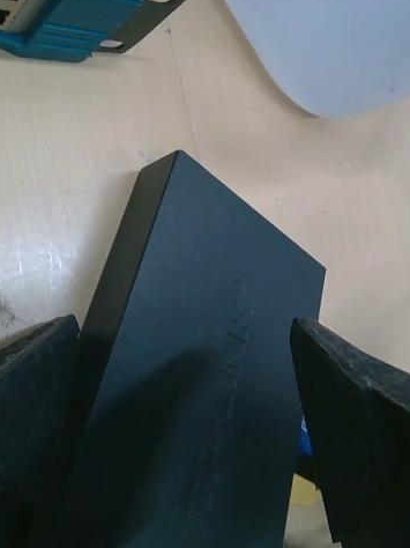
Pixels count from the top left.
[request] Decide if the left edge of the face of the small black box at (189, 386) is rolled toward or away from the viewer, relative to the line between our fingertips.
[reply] toward the viewer
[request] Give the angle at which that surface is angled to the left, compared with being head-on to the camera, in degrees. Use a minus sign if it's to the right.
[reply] -41
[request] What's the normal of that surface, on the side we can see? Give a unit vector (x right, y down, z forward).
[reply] (0.68, -0.13, -0.72)
